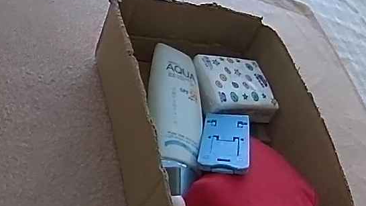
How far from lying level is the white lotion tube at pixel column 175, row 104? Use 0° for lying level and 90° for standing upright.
0°
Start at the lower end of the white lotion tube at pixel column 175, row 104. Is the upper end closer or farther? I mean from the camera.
farther
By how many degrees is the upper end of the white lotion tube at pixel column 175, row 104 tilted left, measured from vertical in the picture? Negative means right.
5
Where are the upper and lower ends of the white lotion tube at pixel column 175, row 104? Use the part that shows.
column 167, row 42 and column 179, row 167
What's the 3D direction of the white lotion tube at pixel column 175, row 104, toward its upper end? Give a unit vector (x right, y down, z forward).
x=-0.08, y=-0.74, z=0.66
